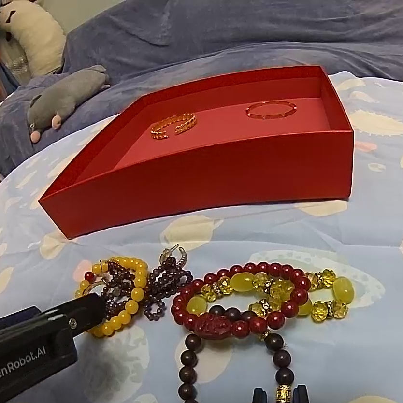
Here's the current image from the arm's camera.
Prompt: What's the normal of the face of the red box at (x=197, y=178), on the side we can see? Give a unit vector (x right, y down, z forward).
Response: x=-0.19, y=0.62, z=-0.76

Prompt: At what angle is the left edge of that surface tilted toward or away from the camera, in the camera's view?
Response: away from the camera by 14 degrees

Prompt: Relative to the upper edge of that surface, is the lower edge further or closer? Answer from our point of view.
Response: further

